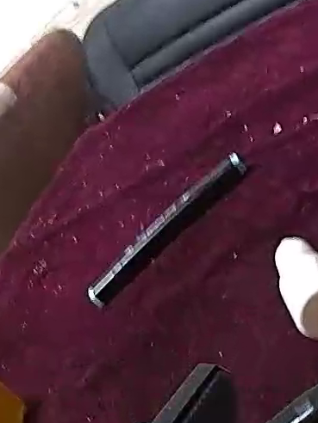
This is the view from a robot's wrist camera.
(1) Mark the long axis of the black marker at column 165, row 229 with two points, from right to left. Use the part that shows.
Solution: column 241, row 159 and column 93, row 303
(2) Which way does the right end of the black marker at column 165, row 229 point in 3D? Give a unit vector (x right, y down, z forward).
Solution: (0.72, -0.66, -0.19)
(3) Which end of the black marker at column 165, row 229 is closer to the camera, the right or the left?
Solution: The right end
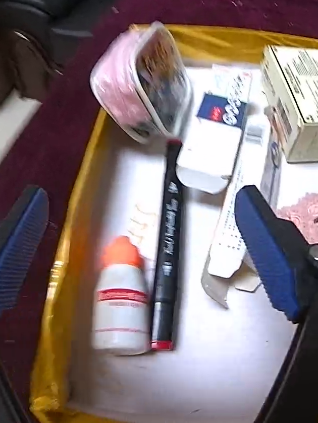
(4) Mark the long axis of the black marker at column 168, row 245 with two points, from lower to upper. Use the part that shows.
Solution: column 160, row 350 and column 173, row 139
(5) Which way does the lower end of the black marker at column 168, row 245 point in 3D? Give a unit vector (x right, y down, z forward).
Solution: (-0.06, 0.89, -0.45)
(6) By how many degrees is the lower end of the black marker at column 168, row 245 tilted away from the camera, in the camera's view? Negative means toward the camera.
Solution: -23
